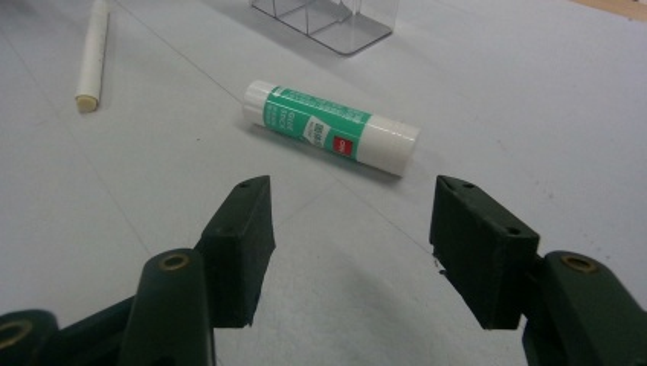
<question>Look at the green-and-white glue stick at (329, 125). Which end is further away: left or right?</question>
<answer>left</answer>
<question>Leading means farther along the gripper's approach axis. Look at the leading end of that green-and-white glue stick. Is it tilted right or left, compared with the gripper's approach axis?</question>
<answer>left</answer>
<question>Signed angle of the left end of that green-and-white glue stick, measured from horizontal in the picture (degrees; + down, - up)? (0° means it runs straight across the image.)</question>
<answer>-18</answer>
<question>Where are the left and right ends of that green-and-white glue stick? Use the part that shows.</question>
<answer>(244, 98) and (411, 152)</answer>
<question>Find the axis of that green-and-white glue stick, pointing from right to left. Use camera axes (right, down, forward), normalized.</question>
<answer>(-0.90, -0.34, 0.28)</answer>
